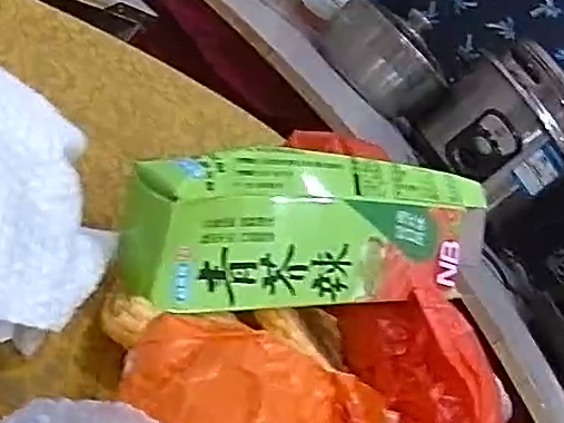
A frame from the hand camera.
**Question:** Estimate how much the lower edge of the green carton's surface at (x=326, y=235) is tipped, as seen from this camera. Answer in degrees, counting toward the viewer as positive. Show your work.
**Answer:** Normal (right, down, forward): [0.57, 0.04, -0.82]
Result: -5

